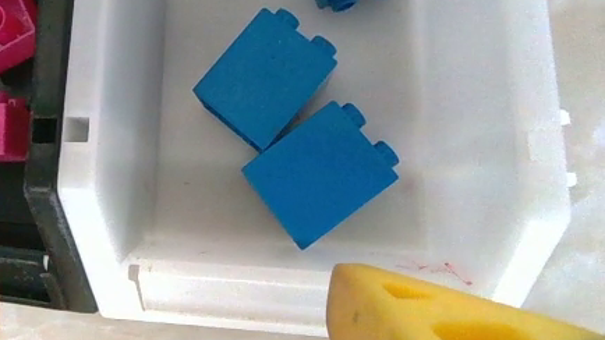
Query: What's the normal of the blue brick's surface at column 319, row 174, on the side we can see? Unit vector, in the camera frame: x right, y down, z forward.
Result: x=0.07, y=-0.05, z=-1.00
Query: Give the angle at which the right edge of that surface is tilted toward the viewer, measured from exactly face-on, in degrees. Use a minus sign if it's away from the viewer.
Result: -6
